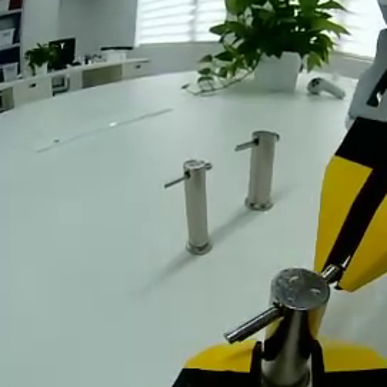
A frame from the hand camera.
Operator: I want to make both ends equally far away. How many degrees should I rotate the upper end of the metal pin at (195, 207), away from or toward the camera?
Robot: turn it away from the camera by 32°
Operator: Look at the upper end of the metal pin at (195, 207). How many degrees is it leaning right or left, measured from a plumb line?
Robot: left by 1°
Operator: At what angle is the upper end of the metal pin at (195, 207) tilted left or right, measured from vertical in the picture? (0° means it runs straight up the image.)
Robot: left by 4°
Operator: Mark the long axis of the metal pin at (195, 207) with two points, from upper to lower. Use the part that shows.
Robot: (193, 160) and (199, 254)
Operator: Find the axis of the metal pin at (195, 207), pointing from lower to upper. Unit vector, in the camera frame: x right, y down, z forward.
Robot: x=-0.06, y=-0.88, z=-0.47
